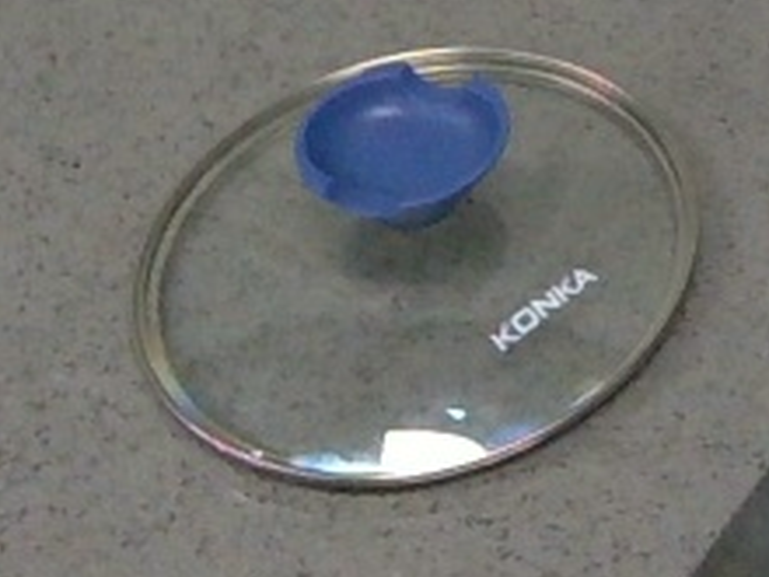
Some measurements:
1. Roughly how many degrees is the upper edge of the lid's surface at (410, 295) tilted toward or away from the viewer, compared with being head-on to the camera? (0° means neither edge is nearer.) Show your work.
Normal (right, down, forward): (-0.15, -0.66, -0.73)
Result: 42 degrees away
